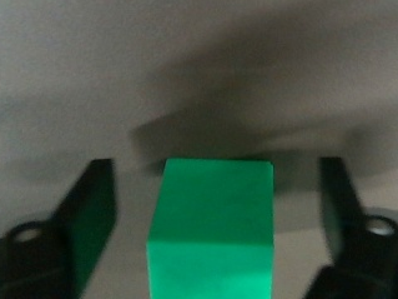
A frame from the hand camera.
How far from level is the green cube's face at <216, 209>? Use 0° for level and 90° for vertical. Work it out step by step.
Normal (right, down, forward): x=-0.06, y=-0.71, z=-0.70
Up: x=-0.10, y=0.65, z=-0.75
Result: 86 deg
